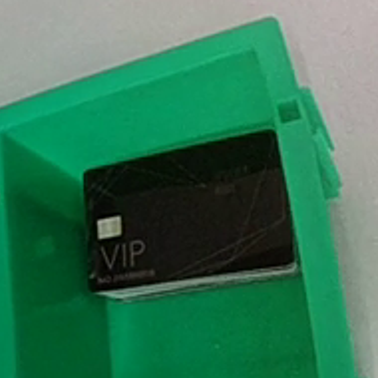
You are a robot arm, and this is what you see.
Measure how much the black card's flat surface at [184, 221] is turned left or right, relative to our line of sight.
21° left
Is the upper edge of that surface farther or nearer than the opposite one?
Farther
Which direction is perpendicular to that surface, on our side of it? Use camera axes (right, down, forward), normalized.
x=-0.33, y=-0.30, z=-0.89
